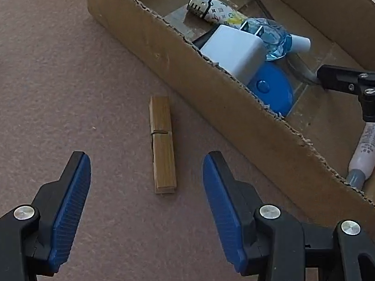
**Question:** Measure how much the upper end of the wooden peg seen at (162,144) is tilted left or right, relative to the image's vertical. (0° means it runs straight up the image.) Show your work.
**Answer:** Ends: upper (159,94); lower (165,194)
Result: Left by 4 degrees.

